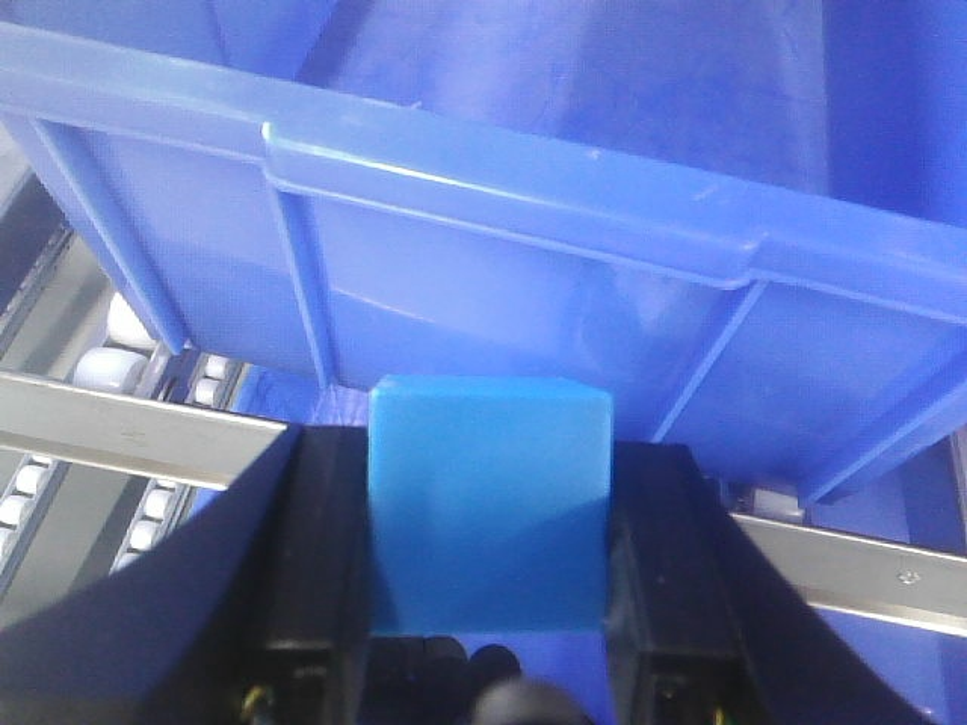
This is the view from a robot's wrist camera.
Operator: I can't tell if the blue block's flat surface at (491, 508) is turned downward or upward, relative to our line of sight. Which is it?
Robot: down
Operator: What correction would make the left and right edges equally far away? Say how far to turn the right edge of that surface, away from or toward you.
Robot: turn it toward me by 6°
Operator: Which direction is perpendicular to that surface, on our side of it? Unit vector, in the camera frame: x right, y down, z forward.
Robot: x=0.08, y=0.13, z=-0.99
